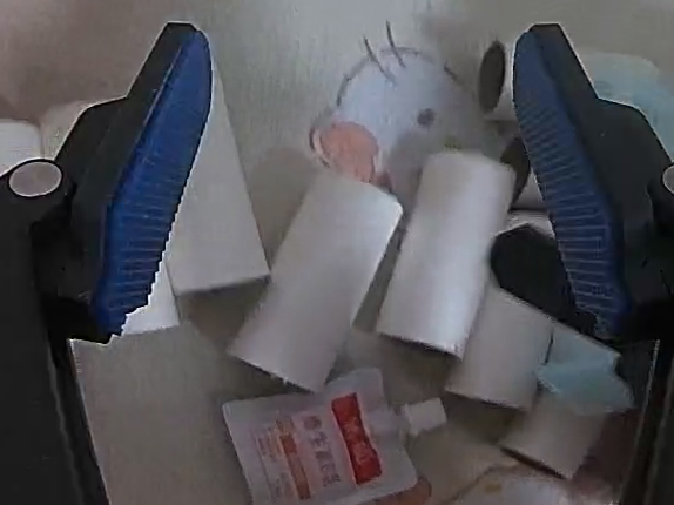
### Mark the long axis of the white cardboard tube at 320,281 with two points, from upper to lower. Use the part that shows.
357,180 and 283,380

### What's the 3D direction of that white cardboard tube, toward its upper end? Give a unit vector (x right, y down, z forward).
x=0.32, y=-0.93, z=0.19

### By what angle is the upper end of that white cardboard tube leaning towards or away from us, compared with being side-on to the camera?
away by 9 deg

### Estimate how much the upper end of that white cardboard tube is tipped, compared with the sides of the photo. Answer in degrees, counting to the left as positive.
-20

